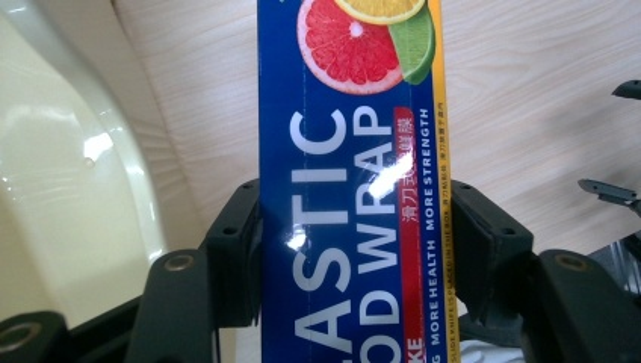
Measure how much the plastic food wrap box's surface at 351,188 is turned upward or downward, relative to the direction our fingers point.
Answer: up by 22 degrees
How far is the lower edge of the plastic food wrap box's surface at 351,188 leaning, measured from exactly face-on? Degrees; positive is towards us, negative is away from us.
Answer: 4
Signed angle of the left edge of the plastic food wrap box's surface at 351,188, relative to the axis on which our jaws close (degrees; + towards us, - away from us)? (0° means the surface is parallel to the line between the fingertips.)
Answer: 3
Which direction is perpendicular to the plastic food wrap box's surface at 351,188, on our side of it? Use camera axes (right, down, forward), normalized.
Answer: (0.05, -0.09, -1.00)
